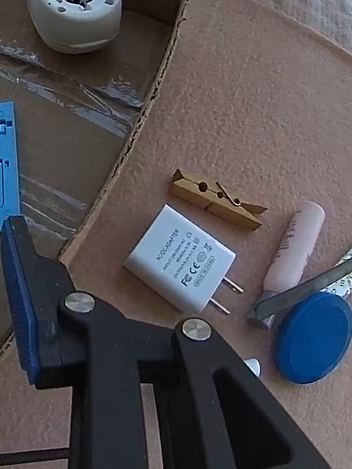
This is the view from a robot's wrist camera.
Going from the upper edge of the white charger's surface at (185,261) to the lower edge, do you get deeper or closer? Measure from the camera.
Closer.

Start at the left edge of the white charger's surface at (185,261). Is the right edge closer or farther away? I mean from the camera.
Farther away.

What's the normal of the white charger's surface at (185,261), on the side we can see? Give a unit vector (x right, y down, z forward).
(0.26, -0.23, -0.94)

